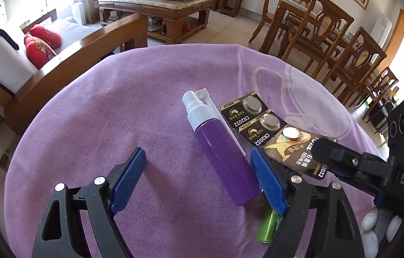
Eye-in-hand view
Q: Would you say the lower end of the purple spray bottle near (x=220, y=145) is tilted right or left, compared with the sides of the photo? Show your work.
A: Ends: lower (x=251, y=199); upper (x=189, y=90)
Result: right
